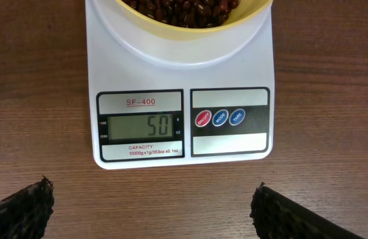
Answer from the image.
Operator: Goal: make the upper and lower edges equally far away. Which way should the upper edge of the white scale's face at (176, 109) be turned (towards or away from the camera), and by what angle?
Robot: Turn it 3 degrees away from the camera
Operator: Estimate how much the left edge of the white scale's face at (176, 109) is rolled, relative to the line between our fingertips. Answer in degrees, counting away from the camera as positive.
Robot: -5
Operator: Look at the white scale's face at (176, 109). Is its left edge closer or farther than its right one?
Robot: Closer
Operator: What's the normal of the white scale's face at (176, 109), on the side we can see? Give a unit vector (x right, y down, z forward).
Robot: x=0.22, y=0.09, z=-0.97
